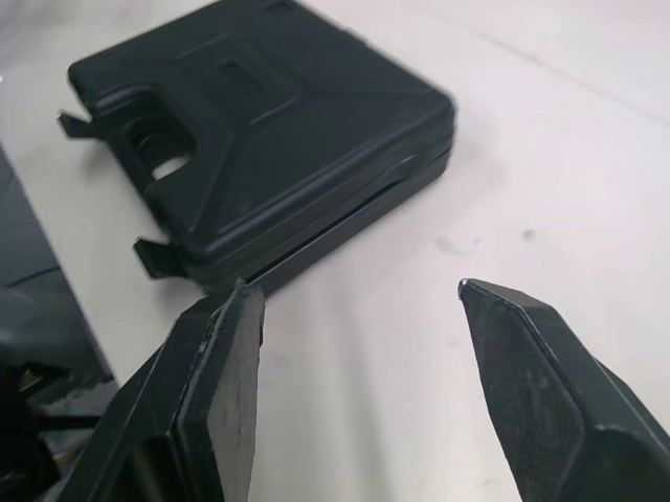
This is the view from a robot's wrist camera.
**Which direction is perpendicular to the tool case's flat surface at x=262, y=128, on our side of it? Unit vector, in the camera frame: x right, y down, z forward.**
[-0.10, -0.52, -0.85]

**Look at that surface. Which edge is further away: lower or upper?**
upper

